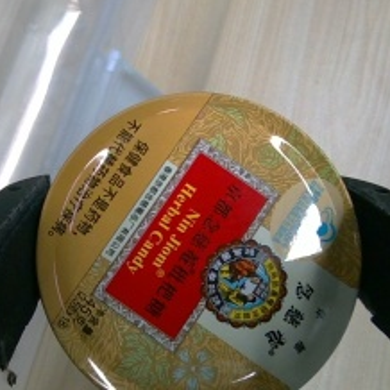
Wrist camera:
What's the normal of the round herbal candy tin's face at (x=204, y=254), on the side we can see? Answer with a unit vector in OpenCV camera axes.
[0.10, -0.03, -0.99]
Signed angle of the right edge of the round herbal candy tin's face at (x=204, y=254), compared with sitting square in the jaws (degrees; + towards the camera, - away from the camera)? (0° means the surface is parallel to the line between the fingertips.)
0
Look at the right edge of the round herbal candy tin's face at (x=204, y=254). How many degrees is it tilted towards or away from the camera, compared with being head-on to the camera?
away by 7 deg
